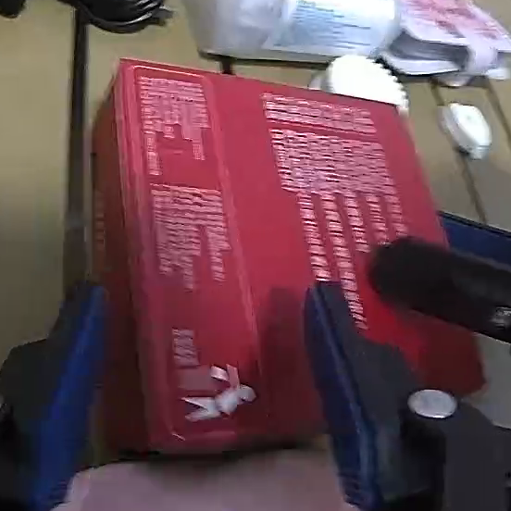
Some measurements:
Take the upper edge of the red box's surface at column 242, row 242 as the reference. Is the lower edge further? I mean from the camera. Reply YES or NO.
NO
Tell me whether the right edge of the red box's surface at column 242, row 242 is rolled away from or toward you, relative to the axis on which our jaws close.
Away from me
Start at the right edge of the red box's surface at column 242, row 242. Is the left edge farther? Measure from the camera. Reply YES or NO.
NO
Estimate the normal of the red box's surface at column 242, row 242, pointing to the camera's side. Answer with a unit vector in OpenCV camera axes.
(0.44, -0.36, -0.82)
